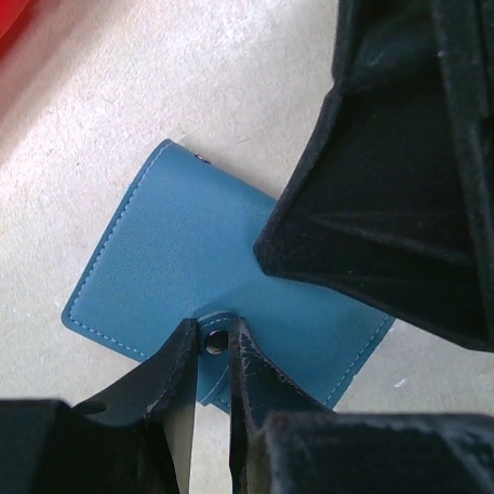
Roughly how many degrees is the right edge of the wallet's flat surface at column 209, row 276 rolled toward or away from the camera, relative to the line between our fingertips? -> Toward the camera by 2 degrees.
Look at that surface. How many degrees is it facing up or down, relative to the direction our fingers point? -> Up by 38 degrees.
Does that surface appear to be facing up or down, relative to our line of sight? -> Down.
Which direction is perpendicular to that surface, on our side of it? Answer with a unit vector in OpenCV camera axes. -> x=0.01, y=0.14, z=-0.99
